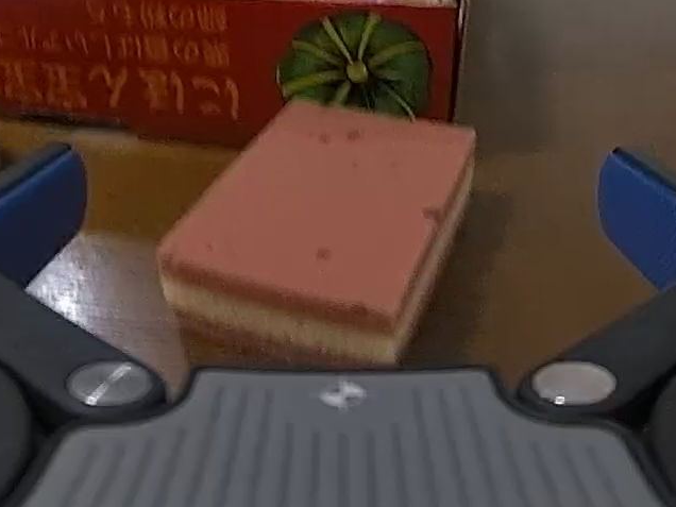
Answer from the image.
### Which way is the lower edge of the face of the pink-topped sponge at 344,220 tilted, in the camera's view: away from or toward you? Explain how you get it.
Normal (right, down, forward): [-0.01, -0.77, -0.64]
Result: Toward.

